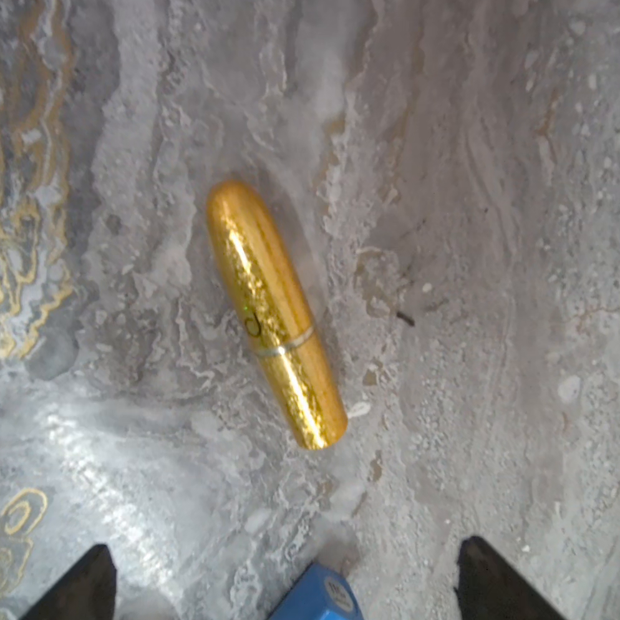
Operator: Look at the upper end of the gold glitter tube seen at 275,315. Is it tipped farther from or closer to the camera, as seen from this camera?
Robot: closer
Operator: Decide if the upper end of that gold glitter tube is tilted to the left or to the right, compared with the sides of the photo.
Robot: left
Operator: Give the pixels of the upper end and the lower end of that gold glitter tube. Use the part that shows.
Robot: 224,182 and 325,447
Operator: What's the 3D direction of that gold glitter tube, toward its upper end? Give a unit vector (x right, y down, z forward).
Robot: (-0.34, -0.89, -0.29)
